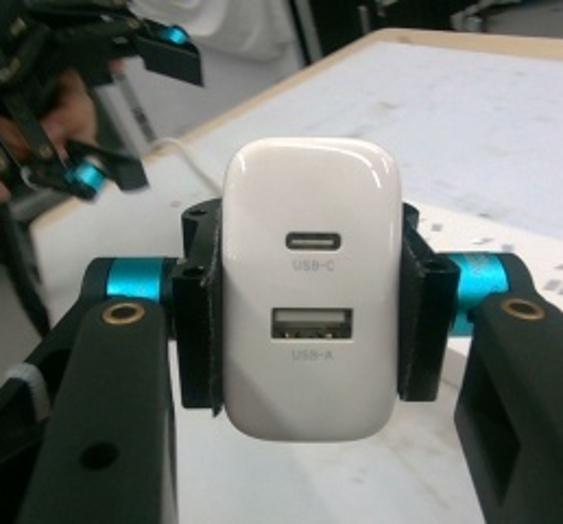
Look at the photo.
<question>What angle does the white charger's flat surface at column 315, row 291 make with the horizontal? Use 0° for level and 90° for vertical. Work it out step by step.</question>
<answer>Normal (right, down, forward): x=-0.01, y=0.08, z=-1.00
Up: x=-0.28, y=-0.74, z=-0.62
Result: 56 degrees</answer>
